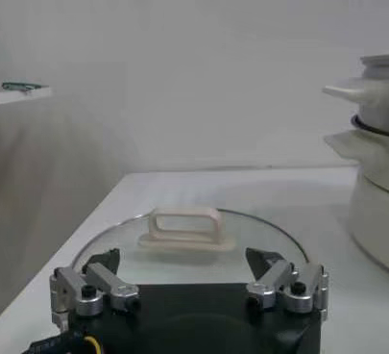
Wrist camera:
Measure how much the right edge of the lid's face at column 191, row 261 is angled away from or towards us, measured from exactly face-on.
Towards us by 5 deg.
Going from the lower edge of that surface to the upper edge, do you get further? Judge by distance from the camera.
Yep.
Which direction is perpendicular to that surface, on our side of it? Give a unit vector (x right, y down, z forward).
(-0.06, -0.94, -0.33)
